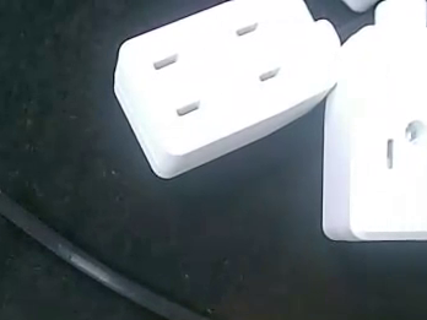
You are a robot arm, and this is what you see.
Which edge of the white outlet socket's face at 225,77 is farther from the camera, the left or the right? right
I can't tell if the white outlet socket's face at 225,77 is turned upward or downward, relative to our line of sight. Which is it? up
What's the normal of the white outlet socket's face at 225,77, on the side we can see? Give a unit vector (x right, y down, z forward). [0.21, -0.30, -0.93]
